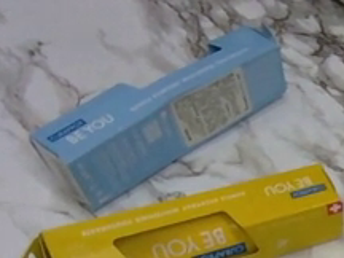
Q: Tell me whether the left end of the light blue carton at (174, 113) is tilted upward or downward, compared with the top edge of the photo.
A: Down.
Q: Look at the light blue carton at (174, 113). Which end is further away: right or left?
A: Right.
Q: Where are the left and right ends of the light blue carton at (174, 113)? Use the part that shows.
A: (60, 176) and (281, 53)
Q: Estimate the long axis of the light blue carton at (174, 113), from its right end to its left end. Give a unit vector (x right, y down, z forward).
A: [-0.79, 0.52, -0.33]
